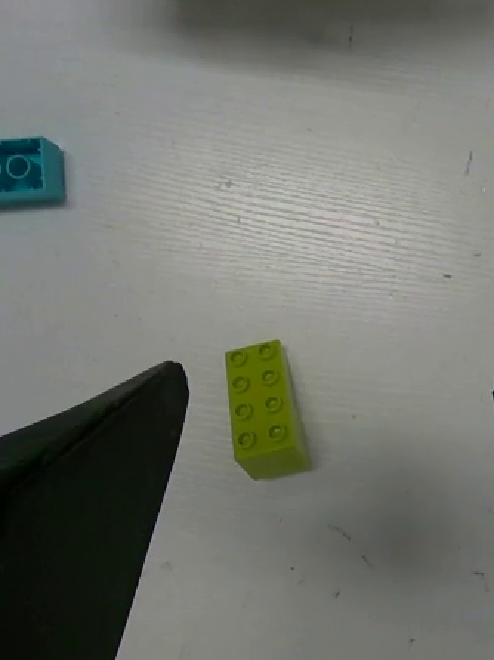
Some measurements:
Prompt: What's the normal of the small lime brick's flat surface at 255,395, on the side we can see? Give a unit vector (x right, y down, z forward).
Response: (-0.28, -0.47, -0.84)

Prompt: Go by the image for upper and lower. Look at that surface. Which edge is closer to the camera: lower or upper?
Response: lower

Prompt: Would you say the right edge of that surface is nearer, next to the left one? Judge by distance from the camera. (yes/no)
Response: yes

